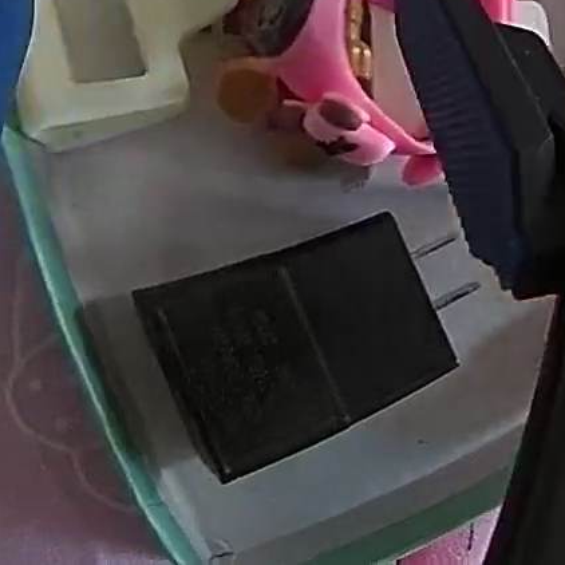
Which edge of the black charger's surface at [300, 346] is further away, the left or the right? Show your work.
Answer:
Normal (right, down, forward): x=0.27, y=-0.02, z=-0.96
Result: Right.
